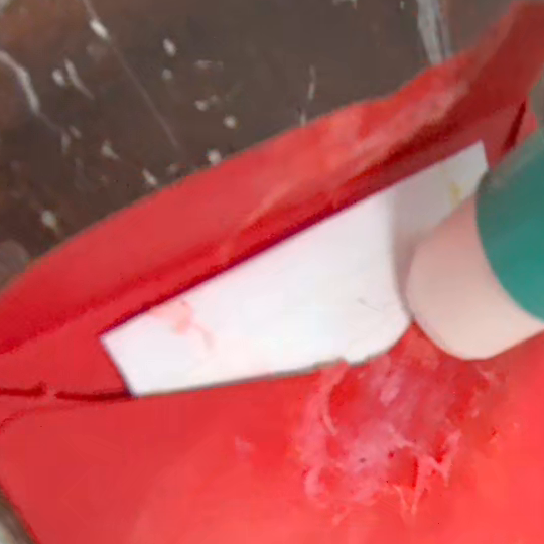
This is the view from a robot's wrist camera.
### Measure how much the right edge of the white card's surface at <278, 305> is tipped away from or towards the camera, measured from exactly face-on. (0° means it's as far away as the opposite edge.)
away from the camera by 28 degrees

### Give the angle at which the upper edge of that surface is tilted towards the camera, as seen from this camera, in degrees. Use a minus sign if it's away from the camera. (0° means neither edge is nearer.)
-9

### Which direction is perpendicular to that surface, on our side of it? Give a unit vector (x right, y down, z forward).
x=0.45, y=-0.17, z=-0.88

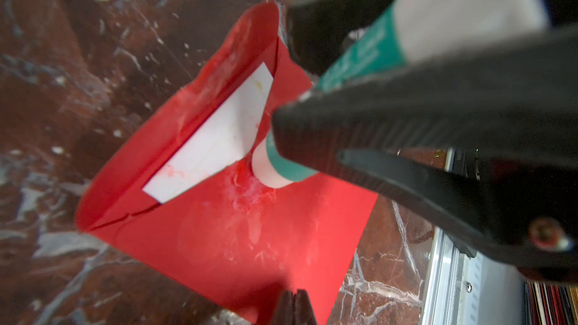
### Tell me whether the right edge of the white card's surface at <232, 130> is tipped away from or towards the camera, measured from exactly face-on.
away from the camera

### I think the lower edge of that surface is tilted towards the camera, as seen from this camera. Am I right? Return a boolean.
true

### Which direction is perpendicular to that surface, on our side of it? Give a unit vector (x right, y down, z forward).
x=0.53, y=-0.23, z=-0.82

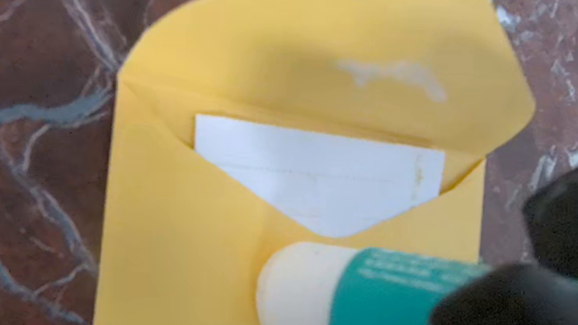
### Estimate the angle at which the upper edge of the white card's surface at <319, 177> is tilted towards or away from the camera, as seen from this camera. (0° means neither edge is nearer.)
towards the camera by 3 degrees

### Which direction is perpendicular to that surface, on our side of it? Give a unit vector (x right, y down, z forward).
x=0.64, y=0.01, z=-0.77

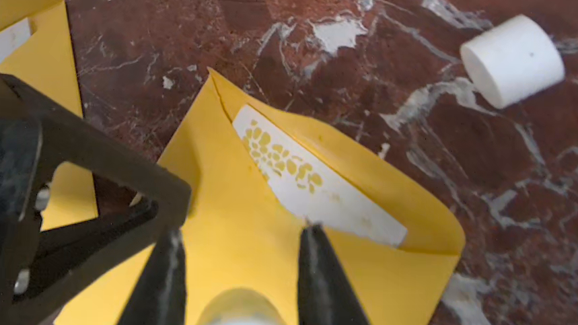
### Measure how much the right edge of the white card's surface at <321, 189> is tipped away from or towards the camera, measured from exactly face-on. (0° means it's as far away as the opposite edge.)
towards the camera by 7 degrees

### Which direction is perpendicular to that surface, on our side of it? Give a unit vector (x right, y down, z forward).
x=-0.19, y=-0.03, z=-0.98

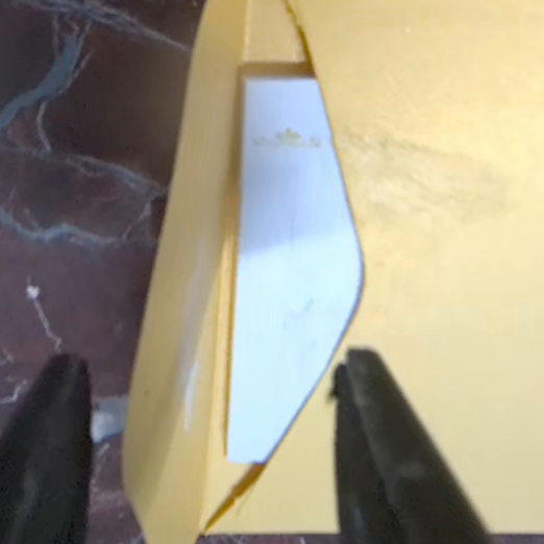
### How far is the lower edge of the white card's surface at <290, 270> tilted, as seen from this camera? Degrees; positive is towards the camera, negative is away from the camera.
-37

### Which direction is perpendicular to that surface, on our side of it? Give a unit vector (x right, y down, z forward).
x=0.11, y=0.60, z=-0.79

